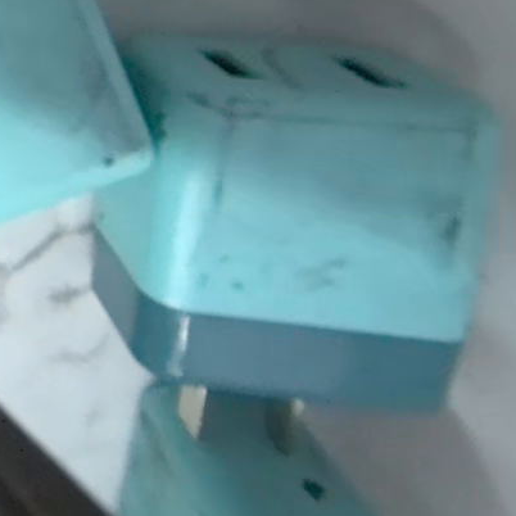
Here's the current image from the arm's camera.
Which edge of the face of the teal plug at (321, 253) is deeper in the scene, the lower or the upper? the lower edge
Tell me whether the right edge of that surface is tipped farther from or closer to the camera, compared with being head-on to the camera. farther from the camera
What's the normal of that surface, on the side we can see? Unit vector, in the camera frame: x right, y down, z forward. [0.41, 0.43, -0.81]
